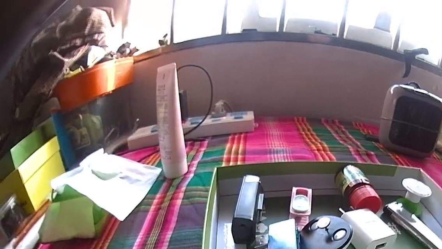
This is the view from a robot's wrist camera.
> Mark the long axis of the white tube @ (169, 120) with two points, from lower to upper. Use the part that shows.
(176, 177) and (167, 64)
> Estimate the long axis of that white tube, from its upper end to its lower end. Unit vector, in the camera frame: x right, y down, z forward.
[0.06, 0.97, 0.21]
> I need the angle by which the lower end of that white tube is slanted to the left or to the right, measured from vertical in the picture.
5 degrees right
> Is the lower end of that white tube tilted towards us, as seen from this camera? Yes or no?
no
